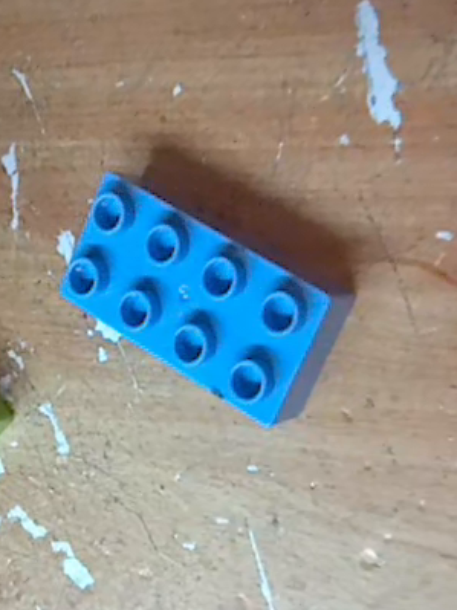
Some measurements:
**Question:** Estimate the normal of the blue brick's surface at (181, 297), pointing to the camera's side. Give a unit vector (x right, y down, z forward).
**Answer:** (-0.41, 0.01, -0.91)

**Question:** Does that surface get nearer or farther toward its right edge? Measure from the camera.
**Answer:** nearer

